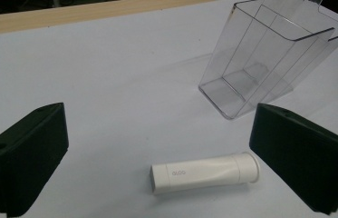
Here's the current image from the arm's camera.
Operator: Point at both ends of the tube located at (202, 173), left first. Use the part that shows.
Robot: (151, 180) and (258, 166)
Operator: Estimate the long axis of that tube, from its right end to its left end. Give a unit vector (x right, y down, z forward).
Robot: (-0.96, 0.07, -0.27)
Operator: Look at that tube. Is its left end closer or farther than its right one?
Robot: Closer.
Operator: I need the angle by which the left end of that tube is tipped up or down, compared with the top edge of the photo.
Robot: Down by 7 degrees.
